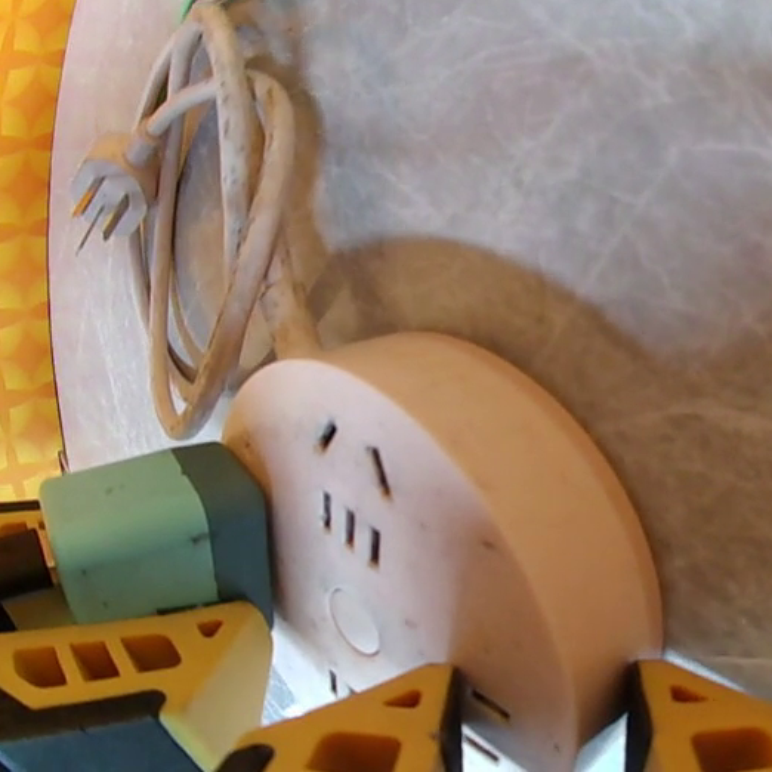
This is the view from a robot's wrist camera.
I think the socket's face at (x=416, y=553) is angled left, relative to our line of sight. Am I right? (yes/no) yes
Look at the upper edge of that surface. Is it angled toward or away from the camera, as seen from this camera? toward
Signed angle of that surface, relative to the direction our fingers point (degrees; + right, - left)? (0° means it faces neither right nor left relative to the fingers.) -34
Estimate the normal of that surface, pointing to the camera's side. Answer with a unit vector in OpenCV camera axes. (-0.73, 0.17, -0.67)
